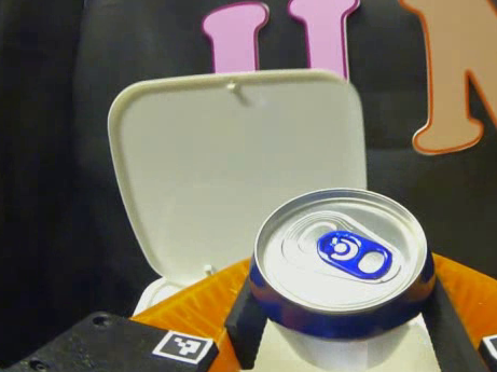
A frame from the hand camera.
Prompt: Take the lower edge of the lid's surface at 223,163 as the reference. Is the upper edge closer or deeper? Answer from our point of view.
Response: Closer.

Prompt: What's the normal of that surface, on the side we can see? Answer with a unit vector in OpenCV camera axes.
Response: x=0.05, y=0.39, z=-0.92

